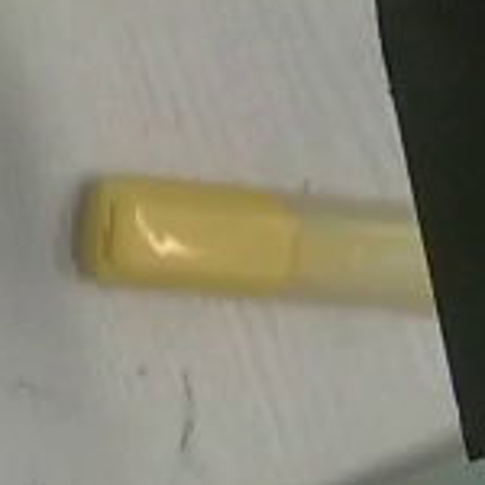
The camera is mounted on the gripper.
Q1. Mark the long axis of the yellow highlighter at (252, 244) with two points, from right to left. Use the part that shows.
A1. (431, 263) and (78, 225)

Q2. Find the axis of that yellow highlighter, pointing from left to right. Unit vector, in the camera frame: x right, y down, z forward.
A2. x=0.94, y=0.08, z=0.32

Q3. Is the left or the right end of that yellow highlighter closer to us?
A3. Left.

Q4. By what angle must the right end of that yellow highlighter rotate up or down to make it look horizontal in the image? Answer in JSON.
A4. {"turn": "up", "degrees": 6}

